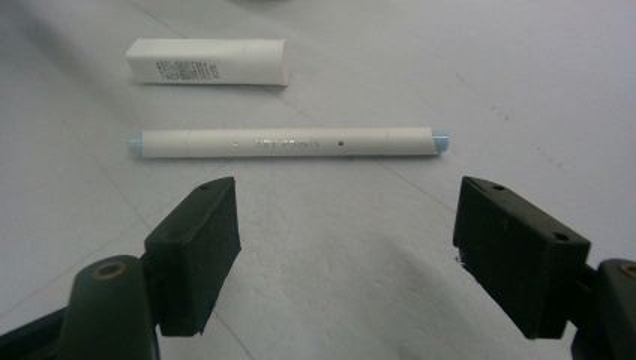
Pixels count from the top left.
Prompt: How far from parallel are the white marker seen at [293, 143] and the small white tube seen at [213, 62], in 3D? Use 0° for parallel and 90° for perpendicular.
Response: 5 degrees

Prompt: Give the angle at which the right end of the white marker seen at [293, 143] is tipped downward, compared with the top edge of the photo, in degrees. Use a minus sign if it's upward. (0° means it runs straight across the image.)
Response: -1

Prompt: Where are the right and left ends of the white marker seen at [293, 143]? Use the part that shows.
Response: [447, 141] and [129, 145]

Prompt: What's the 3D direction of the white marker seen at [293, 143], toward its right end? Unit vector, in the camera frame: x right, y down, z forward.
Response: (1.00, -0.01, 0.00)

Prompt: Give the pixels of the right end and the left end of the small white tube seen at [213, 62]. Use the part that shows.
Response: [290, 62] and [127, 62]

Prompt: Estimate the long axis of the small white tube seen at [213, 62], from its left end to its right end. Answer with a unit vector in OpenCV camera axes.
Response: (1.00, 0.04, -0.08)

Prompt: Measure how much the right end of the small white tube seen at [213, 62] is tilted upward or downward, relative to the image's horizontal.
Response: 0 degrees

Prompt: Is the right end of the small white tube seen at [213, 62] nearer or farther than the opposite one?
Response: nearer

